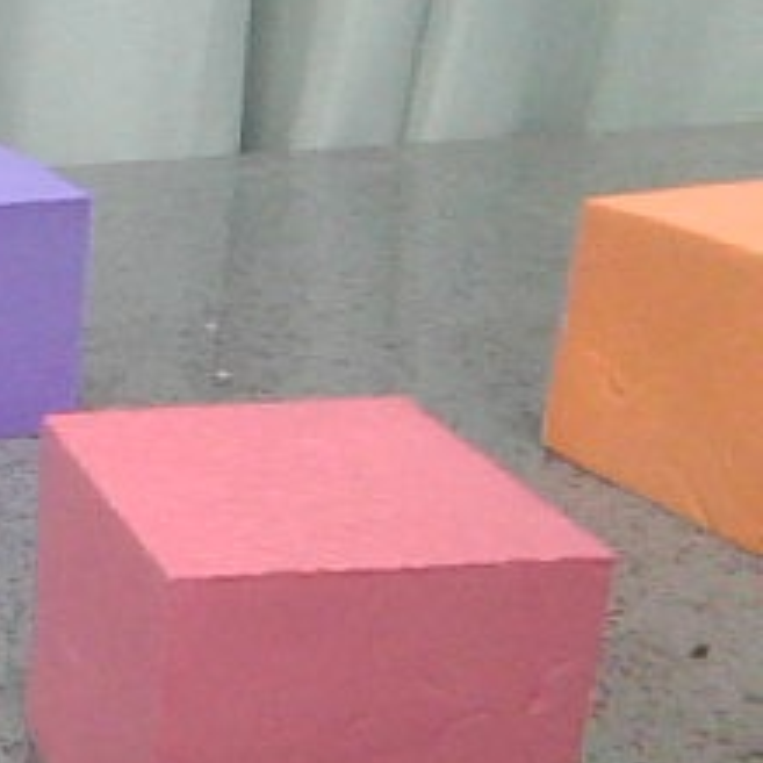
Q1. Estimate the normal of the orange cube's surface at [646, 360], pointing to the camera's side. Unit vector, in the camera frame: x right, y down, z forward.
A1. [-0.81, 0.14, -0.56]

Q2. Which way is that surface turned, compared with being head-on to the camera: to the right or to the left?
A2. to the left

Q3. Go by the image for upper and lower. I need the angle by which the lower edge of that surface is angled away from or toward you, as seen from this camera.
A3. away from me by 12°

